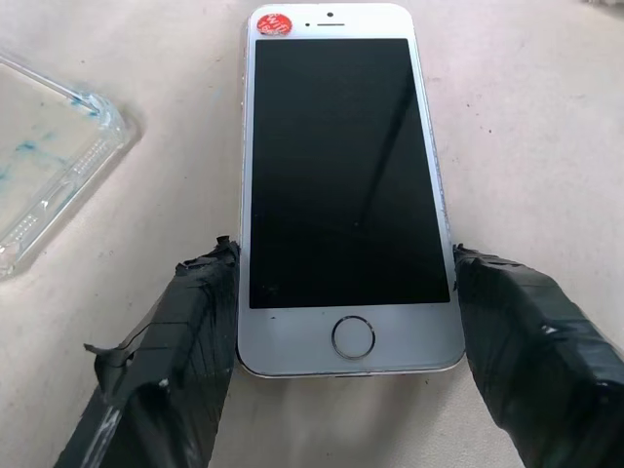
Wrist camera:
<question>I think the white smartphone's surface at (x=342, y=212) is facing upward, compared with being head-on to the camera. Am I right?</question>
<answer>Yep</answer>
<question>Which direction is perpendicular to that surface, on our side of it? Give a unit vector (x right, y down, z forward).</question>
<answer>x=0.02, y=-0.37, z=-0.93</answer>
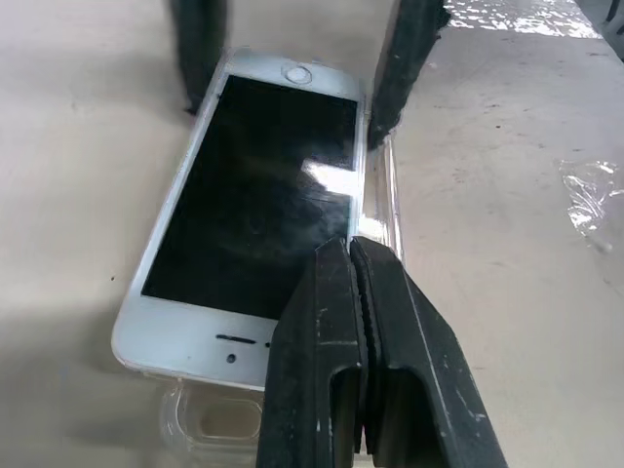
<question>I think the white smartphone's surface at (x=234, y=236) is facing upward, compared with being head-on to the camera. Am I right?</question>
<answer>Yep</answer>
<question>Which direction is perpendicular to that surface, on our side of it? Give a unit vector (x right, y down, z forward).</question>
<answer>x=0.11, y=-0.51, z=-0.85</answer>
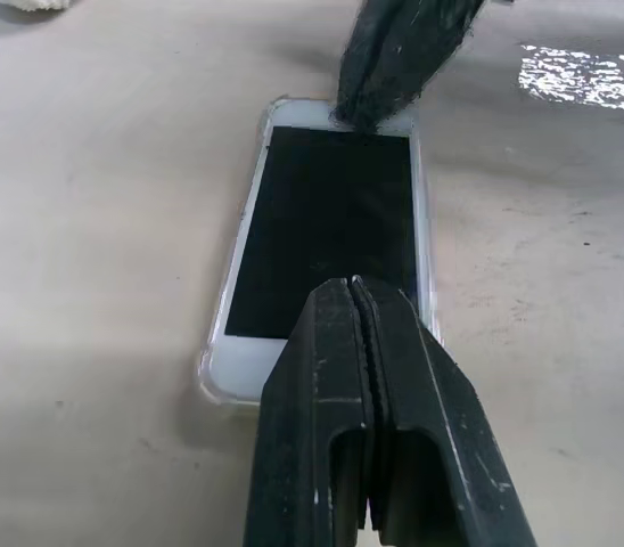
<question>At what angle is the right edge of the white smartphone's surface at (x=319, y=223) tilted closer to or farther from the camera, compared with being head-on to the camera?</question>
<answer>2 degrees farther</answer>
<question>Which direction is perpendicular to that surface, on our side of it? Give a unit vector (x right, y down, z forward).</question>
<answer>x=0.02, y=-0.56, z=-0.83</answer>
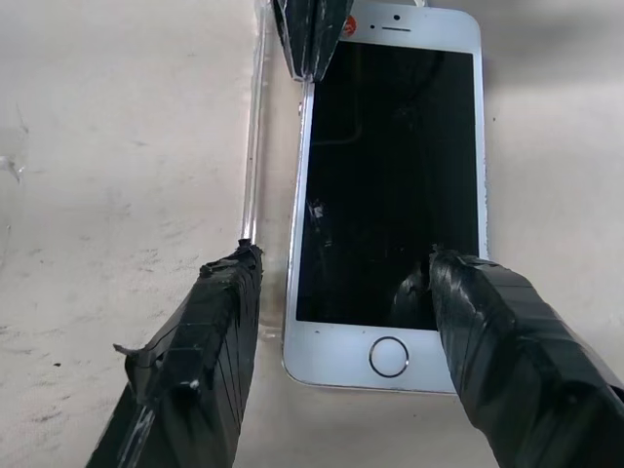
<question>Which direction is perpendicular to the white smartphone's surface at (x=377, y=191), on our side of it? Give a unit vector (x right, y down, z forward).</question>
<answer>x=0.05, y=-0.24, z=-0.97</answer>
